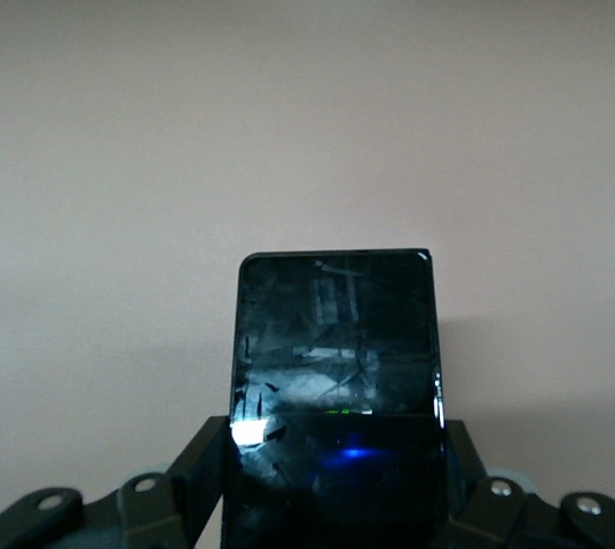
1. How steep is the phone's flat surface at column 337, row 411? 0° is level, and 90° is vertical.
10°
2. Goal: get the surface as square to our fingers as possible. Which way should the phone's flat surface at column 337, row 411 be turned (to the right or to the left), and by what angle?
turn it right by 2°
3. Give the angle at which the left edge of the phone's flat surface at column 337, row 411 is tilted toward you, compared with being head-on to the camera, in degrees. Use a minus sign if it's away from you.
-6
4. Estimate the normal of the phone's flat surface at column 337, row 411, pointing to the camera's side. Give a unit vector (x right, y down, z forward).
[-0.16, -0.33, -0.93]
